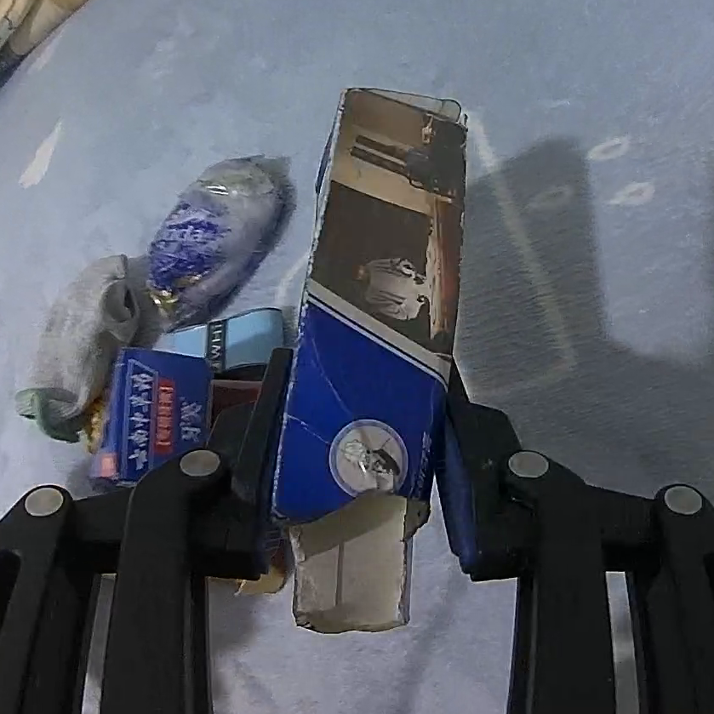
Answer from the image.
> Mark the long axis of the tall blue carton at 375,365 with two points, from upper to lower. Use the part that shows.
404,93 and 338,632
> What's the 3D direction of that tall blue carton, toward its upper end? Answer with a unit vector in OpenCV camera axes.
[0.13, -0.98, 0.18]
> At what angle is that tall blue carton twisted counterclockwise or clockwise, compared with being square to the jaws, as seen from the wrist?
clockwise by 9 deg
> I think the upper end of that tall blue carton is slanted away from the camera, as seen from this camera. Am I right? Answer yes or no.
yes
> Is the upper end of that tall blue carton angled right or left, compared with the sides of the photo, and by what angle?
right by 7 deg
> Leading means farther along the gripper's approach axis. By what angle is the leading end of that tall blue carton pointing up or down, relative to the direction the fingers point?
up by 50 deg
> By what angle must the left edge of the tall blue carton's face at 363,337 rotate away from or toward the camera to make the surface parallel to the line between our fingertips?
turn it away from the camera by 5 deg
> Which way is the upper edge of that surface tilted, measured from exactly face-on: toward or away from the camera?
away
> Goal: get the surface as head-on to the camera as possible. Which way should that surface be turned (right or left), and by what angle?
turn it left by 6 deg
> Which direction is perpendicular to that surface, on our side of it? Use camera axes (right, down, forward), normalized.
[0.09, -0.18, -0.98]
